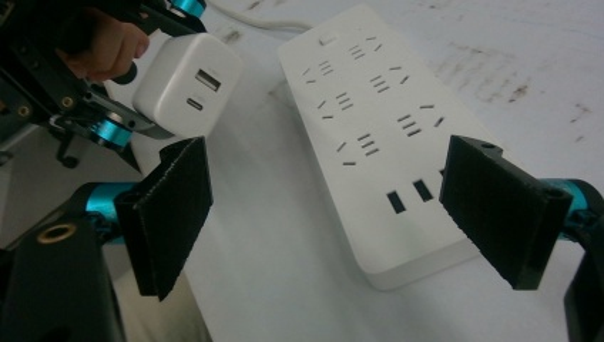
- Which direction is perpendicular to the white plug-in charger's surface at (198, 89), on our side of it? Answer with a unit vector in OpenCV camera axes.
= (0.56, 0.23, -0.80)
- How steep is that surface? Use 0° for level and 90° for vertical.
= 74 degrees
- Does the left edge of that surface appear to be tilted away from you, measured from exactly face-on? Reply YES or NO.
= NO
